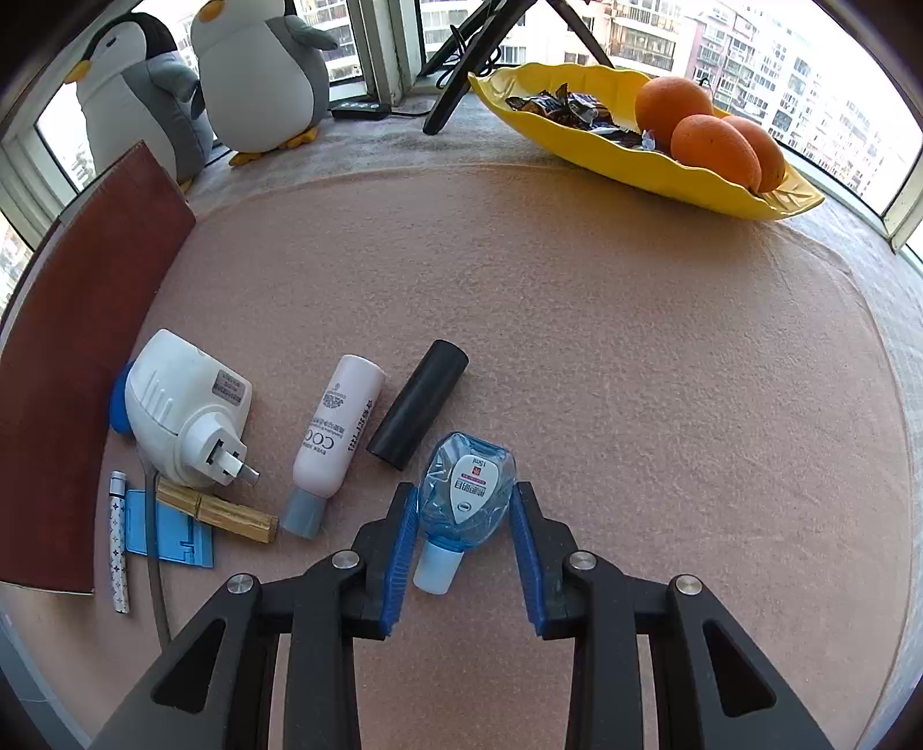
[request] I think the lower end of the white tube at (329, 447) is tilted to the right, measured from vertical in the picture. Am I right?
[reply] no
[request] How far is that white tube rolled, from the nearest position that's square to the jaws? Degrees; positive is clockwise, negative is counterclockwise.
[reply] 23
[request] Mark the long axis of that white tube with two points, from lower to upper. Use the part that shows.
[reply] (297, 535) and (367, 360)
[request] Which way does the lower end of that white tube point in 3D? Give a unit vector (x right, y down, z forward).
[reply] x=-0.34, y=0.88, z=-0.32
